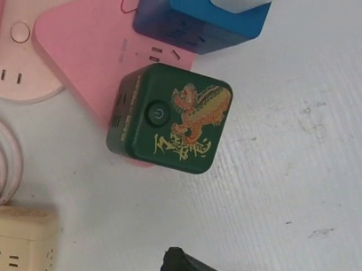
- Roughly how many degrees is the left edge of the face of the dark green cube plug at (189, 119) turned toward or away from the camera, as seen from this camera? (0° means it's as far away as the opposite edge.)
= 23° toward
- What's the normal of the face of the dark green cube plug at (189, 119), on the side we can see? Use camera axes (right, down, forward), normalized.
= x=0.37, y=0.04, z=-0.93
